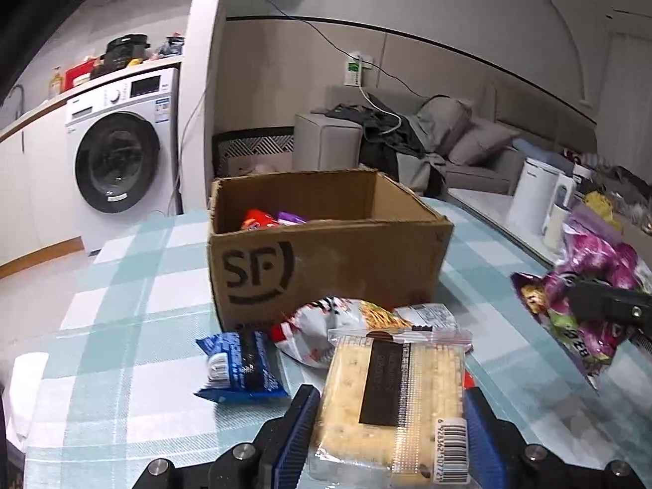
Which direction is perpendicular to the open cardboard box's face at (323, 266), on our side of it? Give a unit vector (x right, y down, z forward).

(0.25, 0.46, -0.85)

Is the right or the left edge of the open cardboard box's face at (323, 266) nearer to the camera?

left

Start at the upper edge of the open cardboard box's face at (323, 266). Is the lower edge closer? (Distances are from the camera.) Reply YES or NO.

NO

